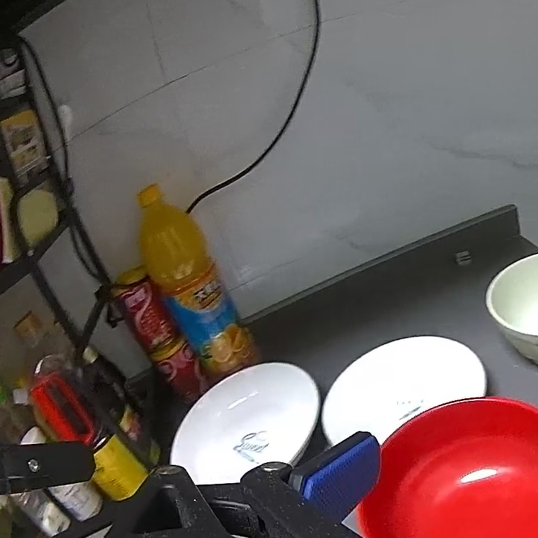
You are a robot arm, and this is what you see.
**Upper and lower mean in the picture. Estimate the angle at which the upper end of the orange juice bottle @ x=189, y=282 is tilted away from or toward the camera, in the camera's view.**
toward by 13°

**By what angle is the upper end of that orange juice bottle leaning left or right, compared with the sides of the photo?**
left by 26°

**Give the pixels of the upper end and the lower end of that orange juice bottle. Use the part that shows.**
x=148, y=186 and x=238, y=373

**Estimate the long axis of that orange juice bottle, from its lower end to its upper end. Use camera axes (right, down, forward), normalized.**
[-0.42, -0.87, -0.26]

